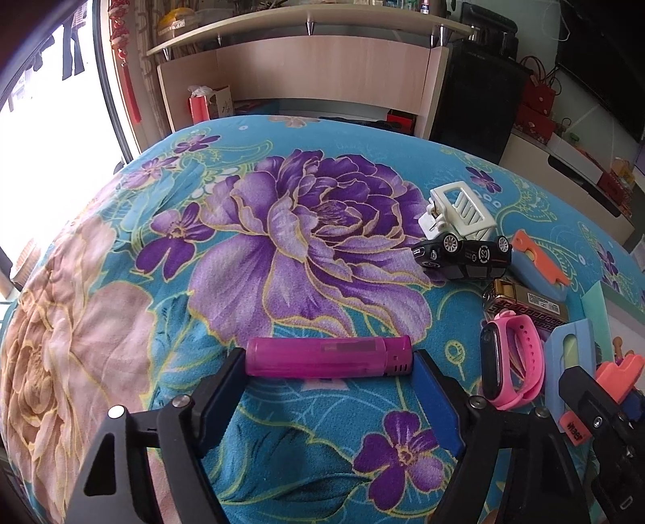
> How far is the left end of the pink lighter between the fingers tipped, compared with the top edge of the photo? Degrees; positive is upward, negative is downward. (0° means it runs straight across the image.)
-2
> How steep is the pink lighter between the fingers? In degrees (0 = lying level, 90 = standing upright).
1°
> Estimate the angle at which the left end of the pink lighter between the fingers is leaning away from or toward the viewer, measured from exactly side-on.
Toward by 4°
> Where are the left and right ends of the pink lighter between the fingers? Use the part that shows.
245,358 and 412,353
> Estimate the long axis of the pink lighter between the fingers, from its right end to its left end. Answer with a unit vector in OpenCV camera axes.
x=-1.00, y=0.01, z=-0.04
